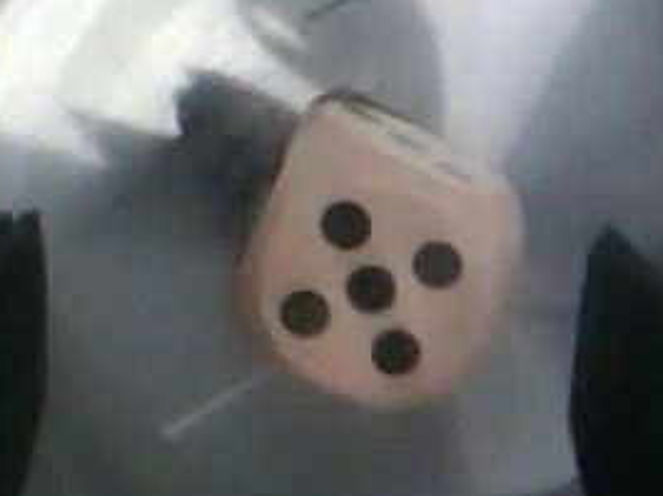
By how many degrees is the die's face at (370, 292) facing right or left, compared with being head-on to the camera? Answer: right by 2 degrees
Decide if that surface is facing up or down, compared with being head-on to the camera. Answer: down
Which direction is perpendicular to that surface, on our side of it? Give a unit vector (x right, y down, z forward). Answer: [0.00, 0.26, -0.97]
